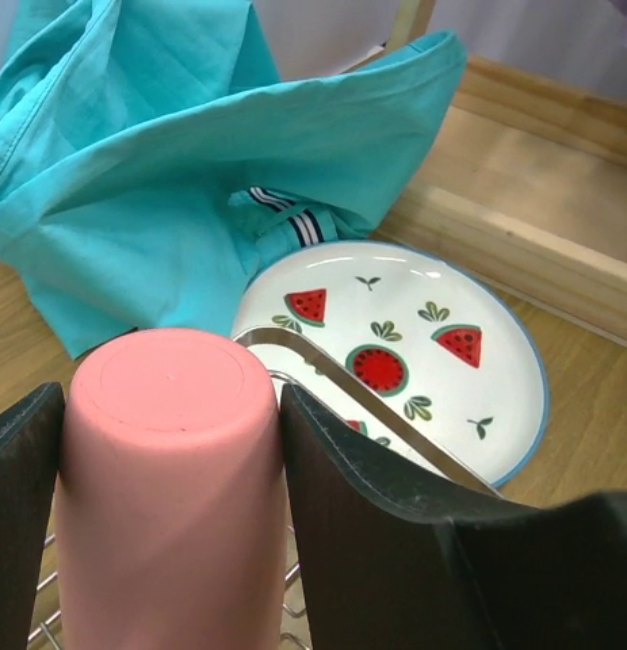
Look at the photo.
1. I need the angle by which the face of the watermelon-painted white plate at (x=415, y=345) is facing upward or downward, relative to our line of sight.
36 deg upward
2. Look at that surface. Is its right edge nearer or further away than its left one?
further away
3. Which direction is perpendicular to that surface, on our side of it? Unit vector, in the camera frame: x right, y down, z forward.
(0.16, -0.59, -0.79)
